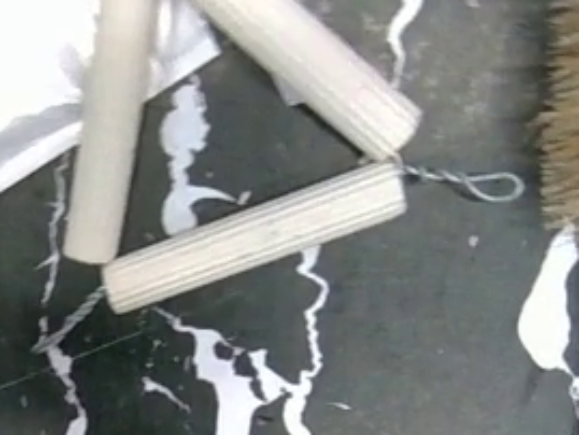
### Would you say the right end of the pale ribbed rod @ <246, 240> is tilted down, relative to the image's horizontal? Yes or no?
no

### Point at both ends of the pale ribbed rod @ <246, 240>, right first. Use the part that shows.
<403, 184> and <105, 290>

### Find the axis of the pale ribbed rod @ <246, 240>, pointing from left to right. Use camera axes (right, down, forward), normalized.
x=0.95, y=-0.31, z=0.01

